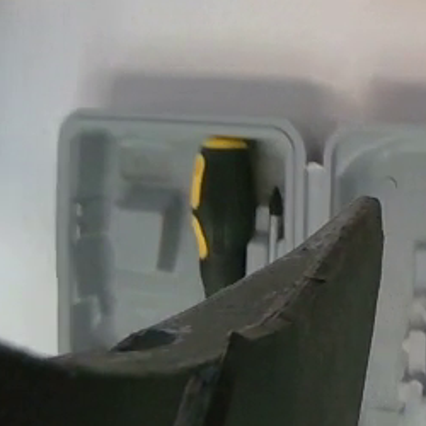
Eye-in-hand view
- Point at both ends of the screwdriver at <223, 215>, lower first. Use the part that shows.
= <221, 295> and <225, 137>
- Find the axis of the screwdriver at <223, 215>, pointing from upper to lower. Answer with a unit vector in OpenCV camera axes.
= (0.00, 0.99, 0.17)
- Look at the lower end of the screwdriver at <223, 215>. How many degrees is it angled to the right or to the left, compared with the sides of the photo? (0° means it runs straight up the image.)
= left by 1°
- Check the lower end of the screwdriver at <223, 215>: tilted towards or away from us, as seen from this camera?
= away
